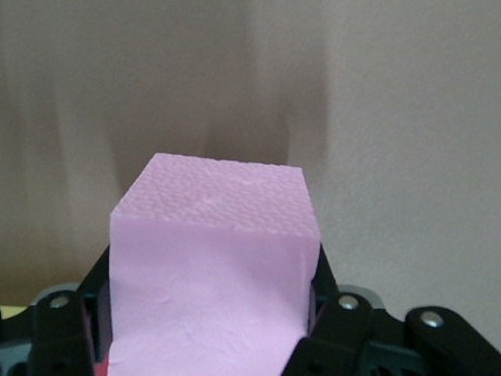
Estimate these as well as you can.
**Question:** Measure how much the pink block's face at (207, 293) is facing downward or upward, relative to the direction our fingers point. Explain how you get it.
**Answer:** Normal (right, down, forward): [0.02, 0.32, -0.95]
Fingers: [-0.02, -0.26, 0.97]
Result: 3 degrees down

